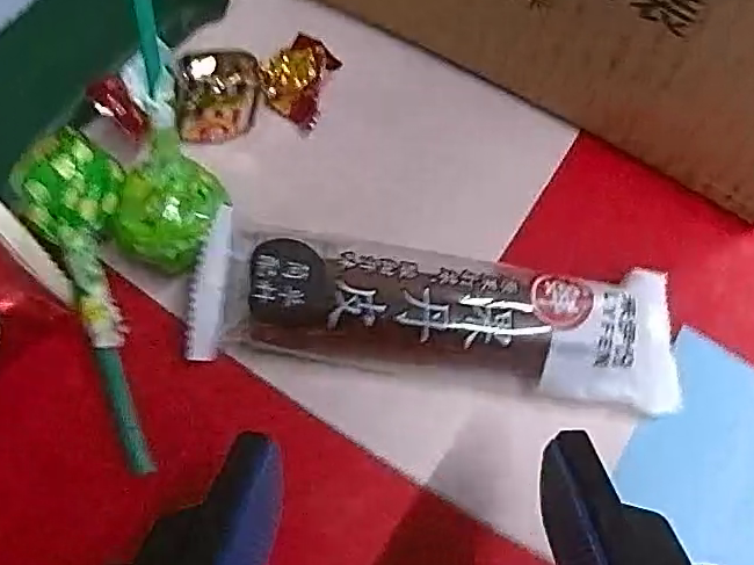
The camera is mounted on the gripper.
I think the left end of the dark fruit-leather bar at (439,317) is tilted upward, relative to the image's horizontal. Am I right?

yes

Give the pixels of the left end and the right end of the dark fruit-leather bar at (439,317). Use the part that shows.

(192,271) and (686,358)

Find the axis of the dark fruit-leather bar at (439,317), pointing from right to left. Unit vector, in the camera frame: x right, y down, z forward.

(-0.98, -0.18, -0.02)

